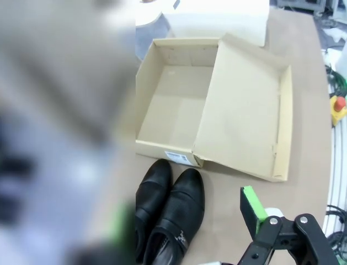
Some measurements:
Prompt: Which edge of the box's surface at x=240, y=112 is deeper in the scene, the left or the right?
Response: Right

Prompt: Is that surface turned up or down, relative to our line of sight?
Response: Up

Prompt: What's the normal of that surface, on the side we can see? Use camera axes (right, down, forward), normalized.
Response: x=0.26, y=-0.26, z=-0.93

